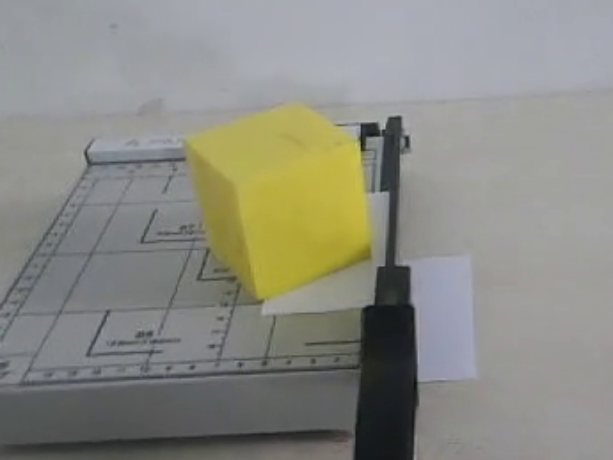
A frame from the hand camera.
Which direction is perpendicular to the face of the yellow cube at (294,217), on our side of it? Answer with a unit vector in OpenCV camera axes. [0.46, 0.39, -0.79]
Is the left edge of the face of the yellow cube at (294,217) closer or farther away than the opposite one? closer
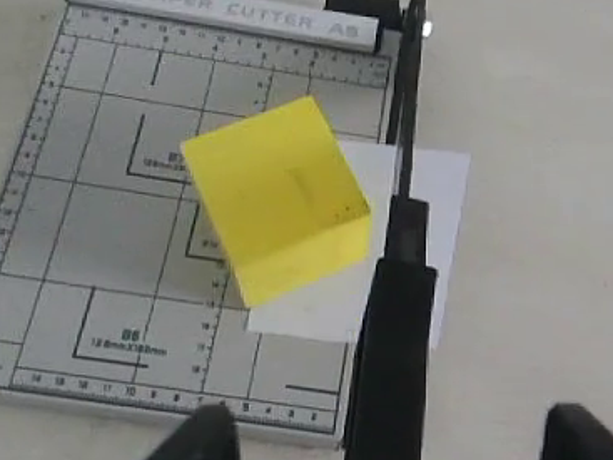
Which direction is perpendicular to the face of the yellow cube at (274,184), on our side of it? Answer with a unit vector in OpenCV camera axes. [-0.01, -0.39, -0.92]
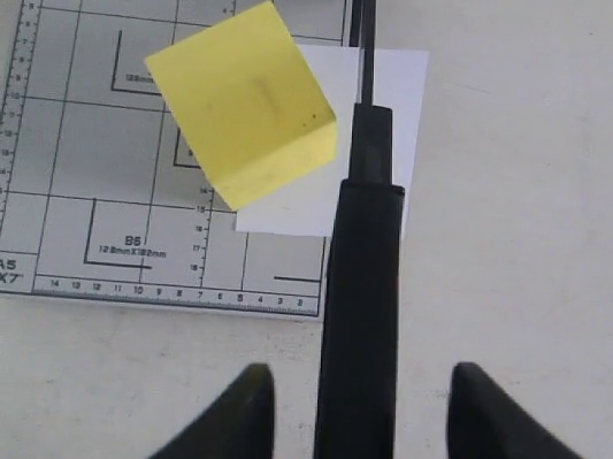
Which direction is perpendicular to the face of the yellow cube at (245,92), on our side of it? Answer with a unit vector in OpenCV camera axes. [-0.05, -0.19, -0.98]
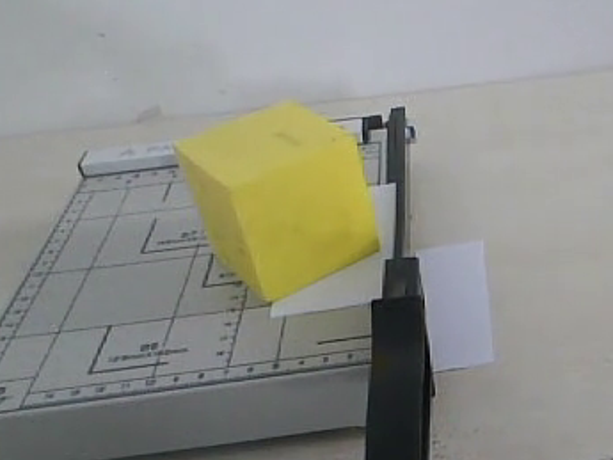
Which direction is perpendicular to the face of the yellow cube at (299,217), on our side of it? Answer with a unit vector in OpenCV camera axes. [0.47, 0.36, -0.81]
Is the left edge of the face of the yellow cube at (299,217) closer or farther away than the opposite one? closer
